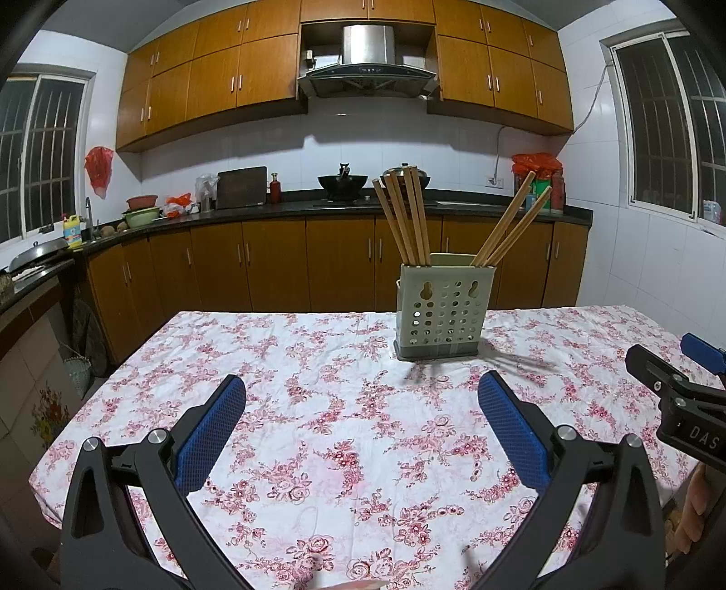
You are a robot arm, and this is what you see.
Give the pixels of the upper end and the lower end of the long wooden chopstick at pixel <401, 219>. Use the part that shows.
<389, 173> and <412, 265>

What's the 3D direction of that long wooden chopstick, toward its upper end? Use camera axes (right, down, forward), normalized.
x=-0.28, y=-0.70, z=-0.66

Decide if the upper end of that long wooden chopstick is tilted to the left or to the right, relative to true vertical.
Left

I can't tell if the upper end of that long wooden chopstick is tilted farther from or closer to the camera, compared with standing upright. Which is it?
Closer

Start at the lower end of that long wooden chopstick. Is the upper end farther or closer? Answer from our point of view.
Closer

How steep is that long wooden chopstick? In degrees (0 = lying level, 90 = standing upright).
63°

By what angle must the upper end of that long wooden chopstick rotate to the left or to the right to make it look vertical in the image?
Turn it 14° right

